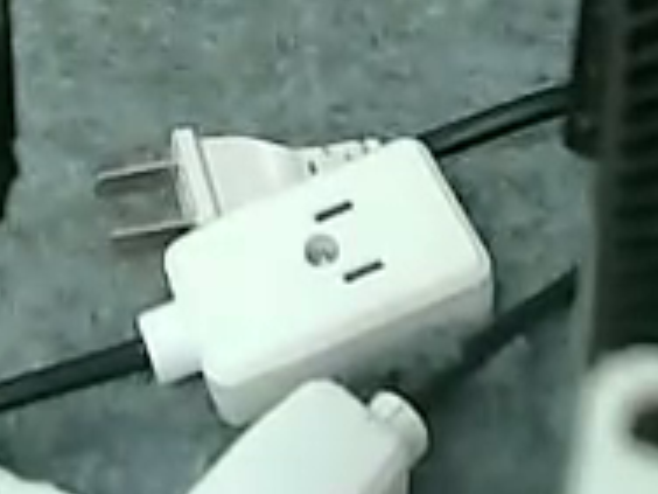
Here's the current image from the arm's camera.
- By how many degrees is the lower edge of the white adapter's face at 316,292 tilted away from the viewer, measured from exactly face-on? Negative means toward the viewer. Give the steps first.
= Normal (right, down, forward): [-0.11, -0.50, -0.86]
Result: -29
